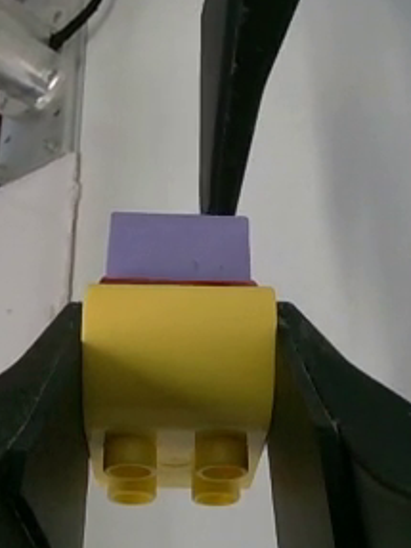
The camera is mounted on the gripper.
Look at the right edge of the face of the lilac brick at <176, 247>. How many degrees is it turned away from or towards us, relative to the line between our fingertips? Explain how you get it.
Normal (right, down, forward): [0.08, -0.52, -0.85]
Line between the fingertips: [1.00, -0.01, 0.02]
Result: 4° away
